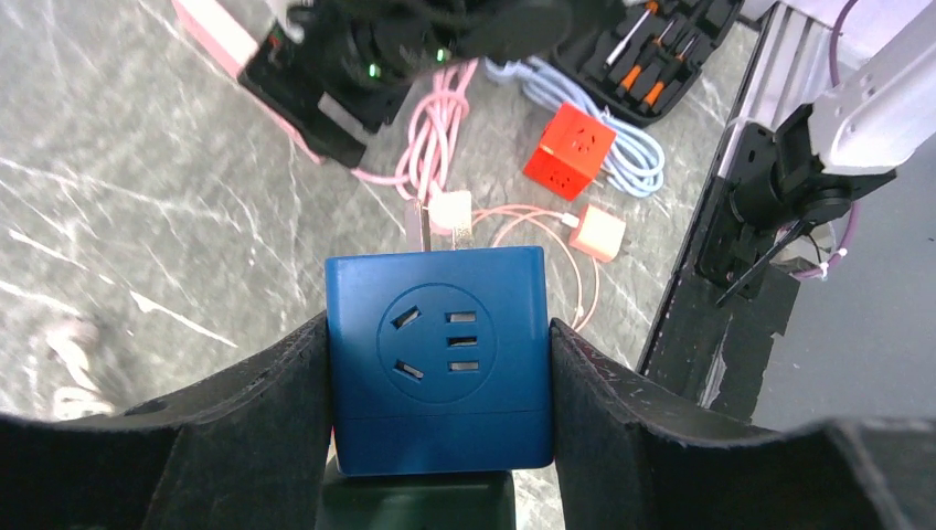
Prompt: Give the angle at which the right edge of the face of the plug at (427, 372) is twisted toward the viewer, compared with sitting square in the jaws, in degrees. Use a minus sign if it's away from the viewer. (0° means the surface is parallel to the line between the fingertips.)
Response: 1

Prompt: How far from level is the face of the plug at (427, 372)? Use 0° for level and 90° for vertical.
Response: 12 deg

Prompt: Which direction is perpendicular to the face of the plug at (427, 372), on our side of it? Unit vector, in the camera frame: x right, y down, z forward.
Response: [-0.01, -0.11, -0.99]

